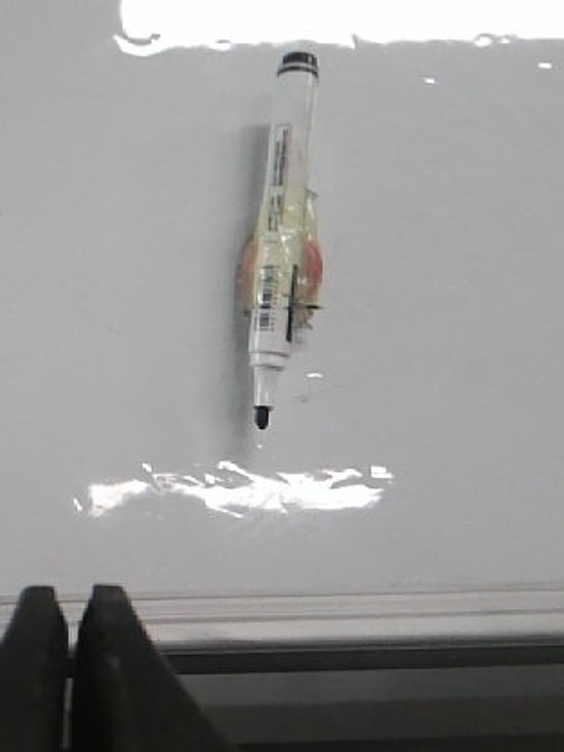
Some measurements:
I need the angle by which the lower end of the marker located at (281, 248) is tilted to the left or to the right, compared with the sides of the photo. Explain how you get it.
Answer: Ends: lower (268, 429); upper (297, 53)
Result: 4 deg left
